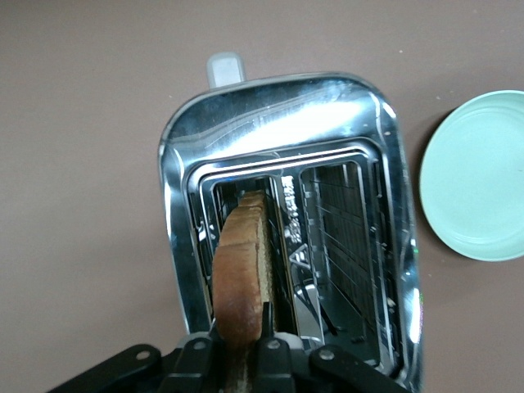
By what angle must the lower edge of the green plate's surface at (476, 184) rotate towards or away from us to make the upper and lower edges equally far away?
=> turn it 4 degrees towards us
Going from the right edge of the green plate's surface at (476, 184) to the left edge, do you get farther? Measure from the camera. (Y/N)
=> N
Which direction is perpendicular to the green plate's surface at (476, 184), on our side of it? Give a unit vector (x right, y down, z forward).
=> (0.09, 0.09, -0.99)
